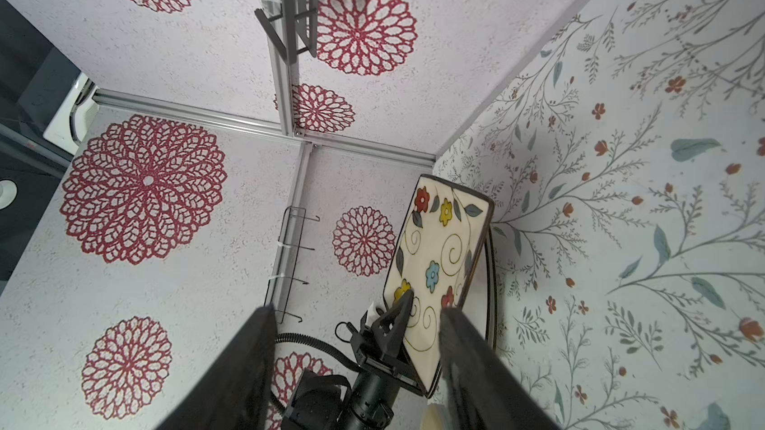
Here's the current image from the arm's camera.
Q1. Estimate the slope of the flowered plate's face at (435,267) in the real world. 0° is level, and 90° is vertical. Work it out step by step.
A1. Normal (right, down, forward): (-0.92, -0.26, -0.30)
Up: (-0.97, -0.15, -0.19)
Result: 10°

